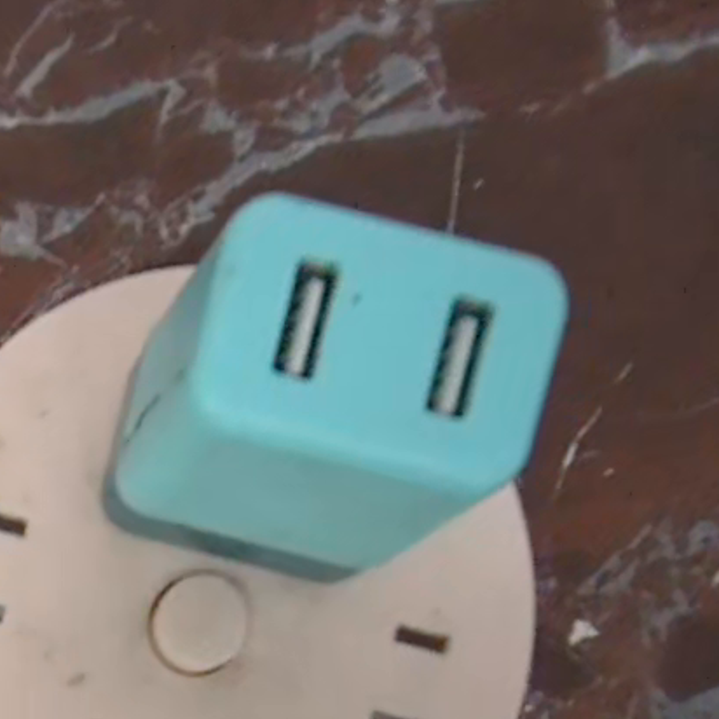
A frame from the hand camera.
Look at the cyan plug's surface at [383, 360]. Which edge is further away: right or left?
Right.
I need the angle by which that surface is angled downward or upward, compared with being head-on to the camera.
Up by 20 deg.
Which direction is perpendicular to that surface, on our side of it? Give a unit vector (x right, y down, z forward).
[0.38, -0.32, -0.87]
